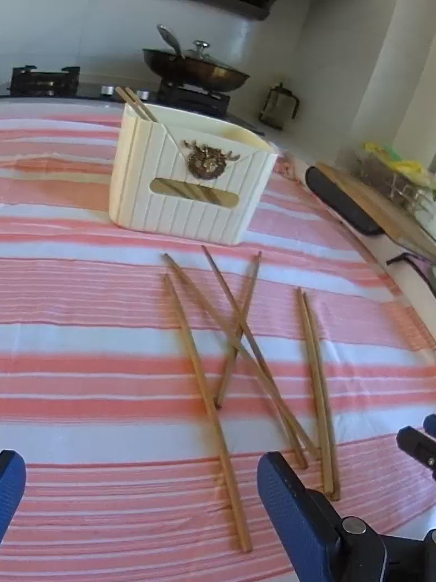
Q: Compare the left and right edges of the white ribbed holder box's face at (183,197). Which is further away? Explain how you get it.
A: Normal (right, down, forward): [0.20, 0.65, -0.73]
Result: right
